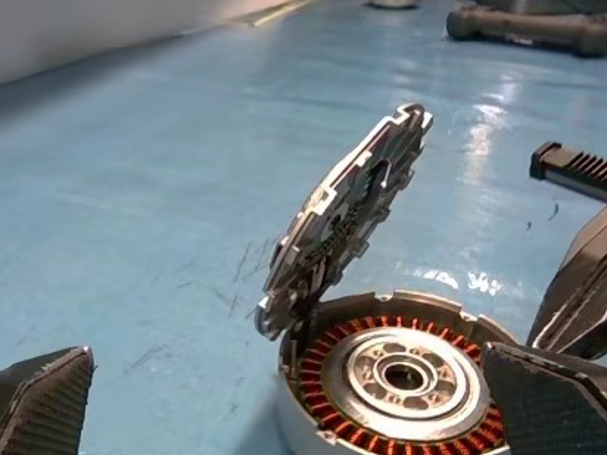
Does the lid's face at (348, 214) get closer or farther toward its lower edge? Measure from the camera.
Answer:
farther
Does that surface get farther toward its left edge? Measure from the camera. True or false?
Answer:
false
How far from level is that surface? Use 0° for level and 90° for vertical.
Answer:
76°
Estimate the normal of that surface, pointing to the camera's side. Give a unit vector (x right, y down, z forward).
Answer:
x=0.72, y=0.54, z=-0.43
